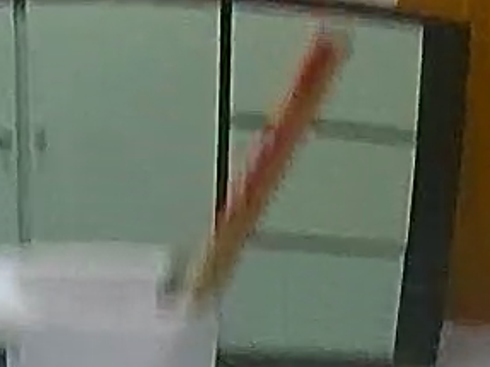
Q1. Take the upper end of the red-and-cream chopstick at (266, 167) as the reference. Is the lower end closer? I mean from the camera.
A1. no

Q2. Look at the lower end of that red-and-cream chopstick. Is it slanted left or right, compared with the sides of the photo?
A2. left

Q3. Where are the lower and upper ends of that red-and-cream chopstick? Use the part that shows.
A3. (192, 305) and (338, 31)

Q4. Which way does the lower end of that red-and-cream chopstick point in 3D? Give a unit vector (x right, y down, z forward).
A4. x=-0.46, y=0.86, z=0.22

